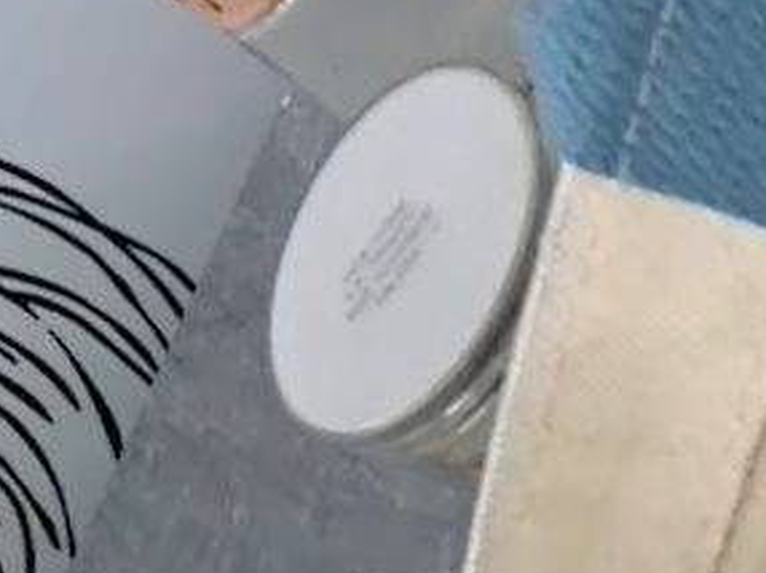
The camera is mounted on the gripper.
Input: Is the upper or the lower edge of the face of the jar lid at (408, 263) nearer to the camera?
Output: Lower
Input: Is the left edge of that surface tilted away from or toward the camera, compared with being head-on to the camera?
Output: Away
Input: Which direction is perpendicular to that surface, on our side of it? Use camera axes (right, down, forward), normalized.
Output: x=-0.75, y=-0.37, z=-0.55
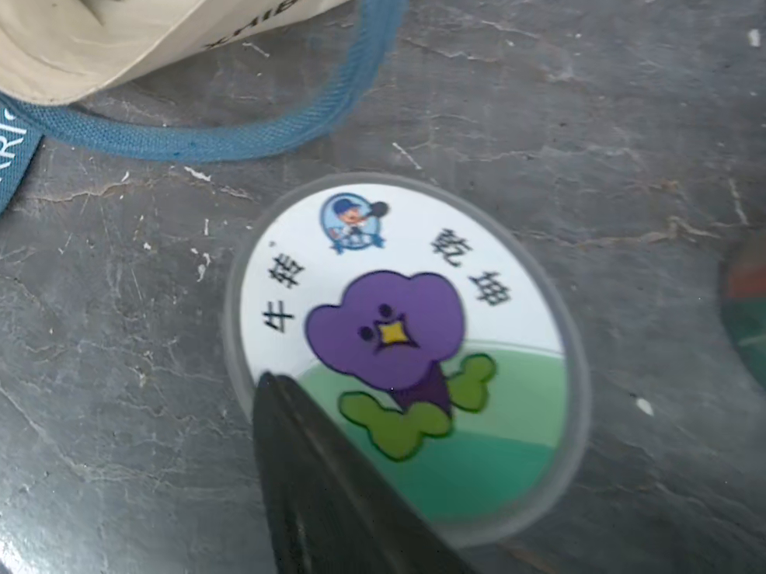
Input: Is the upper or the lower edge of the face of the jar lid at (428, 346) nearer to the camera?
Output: Lower
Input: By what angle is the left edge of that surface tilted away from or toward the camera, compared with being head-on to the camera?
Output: 15 degrees toward
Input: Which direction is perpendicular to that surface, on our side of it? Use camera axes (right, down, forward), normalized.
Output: x=0.21, y=-0.23, z=-0.95
